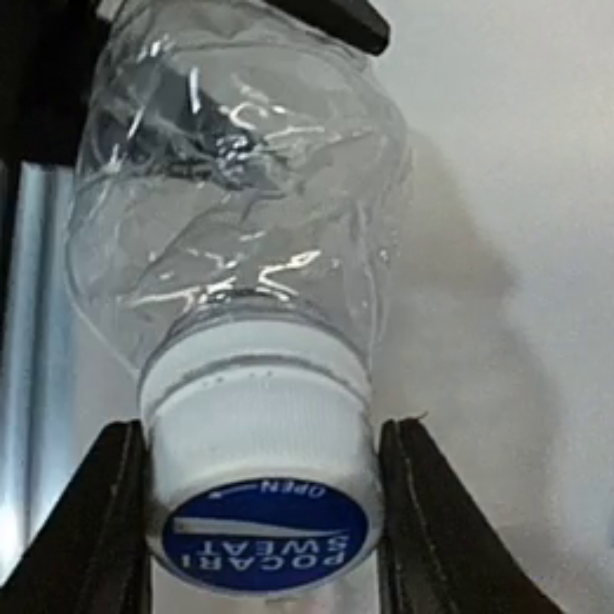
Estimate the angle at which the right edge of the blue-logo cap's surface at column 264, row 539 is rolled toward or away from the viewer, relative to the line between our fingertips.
away by 3 deg

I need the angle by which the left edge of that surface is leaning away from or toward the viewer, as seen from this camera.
toward by 7 deg

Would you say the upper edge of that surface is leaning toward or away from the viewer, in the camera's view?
toward

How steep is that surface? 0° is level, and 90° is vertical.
54 deg

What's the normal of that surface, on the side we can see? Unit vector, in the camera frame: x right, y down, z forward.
x=0.12, y=0.55, z=-0.83

